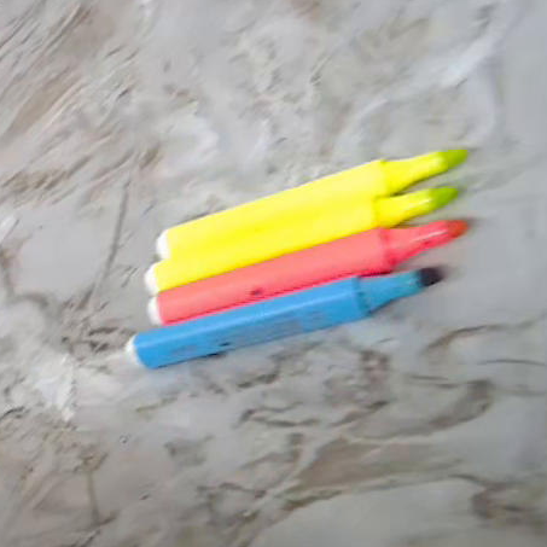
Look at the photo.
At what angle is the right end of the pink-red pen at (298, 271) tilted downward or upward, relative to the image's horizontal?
up by 15 degrees

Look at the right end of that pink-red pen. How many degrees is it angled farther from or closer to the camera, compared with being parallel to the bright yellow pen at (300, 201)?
0 degrees

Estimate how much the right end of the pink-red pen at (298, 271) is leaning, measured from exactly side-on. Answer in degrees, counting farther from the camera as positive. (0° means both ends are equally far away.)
-20

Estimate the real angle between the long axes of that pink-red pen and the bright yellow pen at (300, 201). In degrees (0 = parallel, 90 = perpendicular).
1 degree

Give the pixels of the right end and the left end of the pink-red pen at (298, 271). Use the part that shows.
(466, 225) and (149, 312)

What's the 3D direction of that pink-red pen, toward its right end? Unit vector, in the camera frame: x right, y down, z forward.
x=0.91, y=-0.23, z=-0.35

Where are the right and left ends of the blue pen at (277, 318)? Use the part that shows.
(440, 276) and (131, 355)

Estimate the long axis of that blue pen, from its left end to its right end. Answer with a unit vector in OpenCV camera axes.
x=0.91, y=-0.24, z=-0.35

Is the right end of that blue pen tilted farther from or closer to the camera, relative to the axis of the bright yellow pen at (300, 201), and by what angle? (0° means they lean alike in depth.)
0 degrees

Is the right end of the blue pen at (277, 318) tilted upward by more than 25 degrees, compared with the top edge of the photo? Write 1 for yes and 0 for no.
0

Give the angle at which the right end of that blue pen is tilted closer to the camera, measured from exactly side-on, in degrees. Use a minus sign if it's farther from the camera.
21

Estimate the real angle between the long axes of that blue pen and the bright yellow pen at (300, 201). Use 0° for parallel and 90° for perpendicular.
2 degrees

